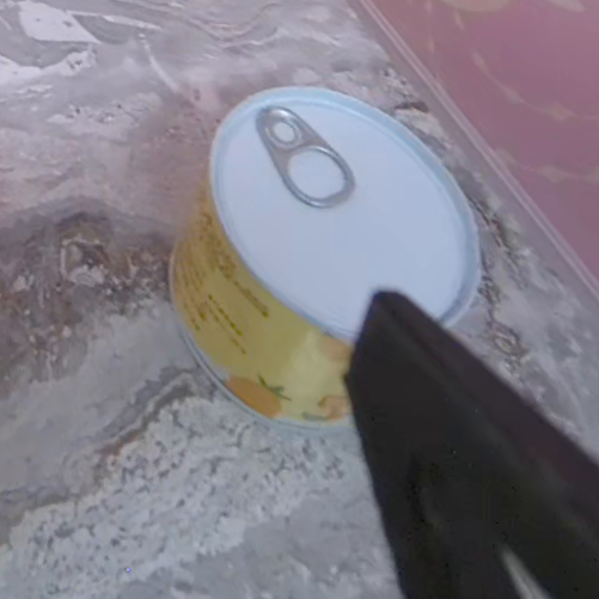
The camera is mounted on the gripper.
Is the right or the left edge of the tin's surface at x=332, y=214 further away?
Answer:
Right
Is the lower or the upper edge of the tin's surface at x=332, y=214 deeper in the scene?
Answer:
Upper
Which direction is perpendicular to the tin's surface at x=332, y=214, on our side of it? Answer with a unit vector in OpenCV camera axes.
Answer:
x=0.30, y=-0.43, z=-0.85
